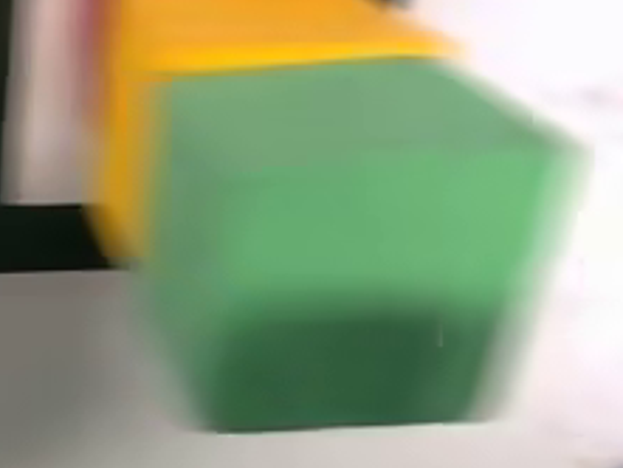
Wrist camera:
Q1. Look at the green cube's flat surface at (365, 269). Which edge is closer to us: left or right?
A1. Left

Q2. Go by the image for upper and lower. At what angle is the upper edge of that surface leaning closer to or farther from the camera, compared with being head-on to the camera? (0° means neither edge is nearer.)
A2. Closer by 27°

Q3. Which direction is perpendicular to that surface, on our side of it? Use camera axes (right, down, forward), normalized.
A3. (0.35, 0.39, -0.85)

